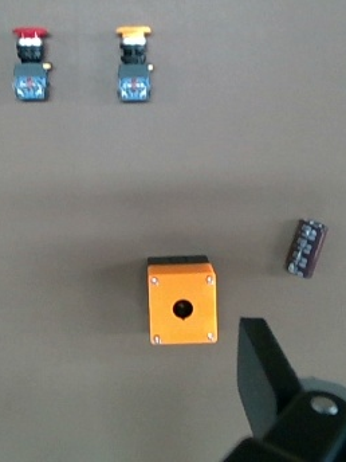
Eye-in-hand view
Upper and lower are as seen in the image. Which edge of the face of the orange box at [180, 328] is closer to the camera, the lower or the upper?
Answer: upper
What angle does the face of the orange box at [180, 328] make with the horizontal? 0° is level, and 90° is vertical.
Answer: 1°
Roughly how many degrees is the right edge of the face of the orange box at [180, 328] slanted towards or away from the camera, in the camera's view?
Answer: 4° away
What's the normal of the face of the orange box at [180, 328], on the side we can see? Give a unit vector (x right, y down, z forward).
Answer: x=0.06, y=0.29, z=-0.96
